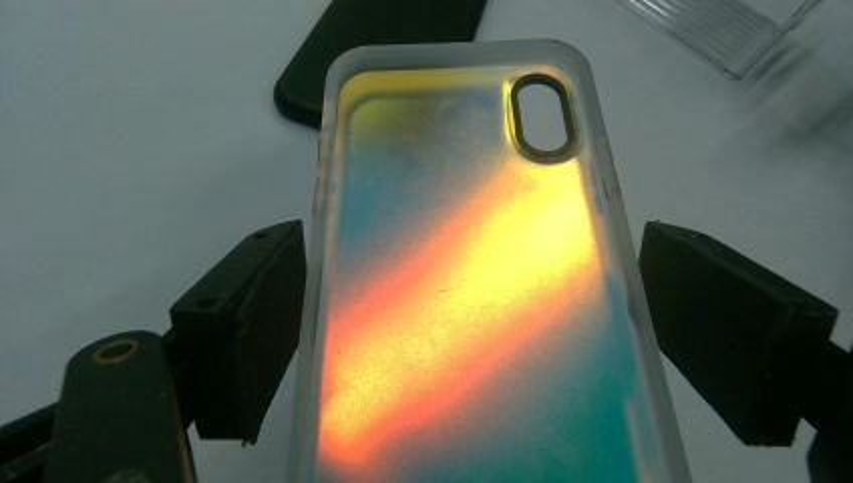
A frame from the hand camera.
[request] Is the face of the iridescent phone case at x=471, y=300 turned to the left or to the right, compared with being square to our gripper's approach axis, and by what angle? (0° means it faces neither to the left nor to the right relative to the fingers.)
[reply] to the left by 2°
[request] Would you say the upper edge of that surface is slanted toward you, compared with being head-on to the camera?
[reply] nope
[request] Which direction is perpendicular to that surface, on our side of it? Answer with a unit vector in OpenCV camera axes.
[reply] (-0.03, -0.37, -0.93)
